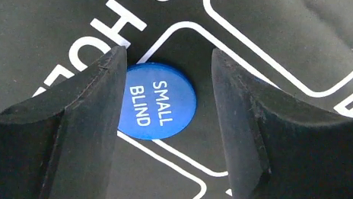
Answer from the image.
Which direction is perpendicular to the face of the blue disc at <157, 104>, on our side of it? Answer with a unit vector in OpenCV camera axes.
(0.04, 0.55, -0.84)
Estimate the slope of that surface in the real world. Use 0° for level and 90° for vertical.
5°.
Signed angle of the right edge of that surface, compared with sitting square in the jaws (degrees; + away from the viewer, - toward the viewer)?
2
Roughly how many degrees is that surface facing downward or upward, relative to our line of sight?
34° down.
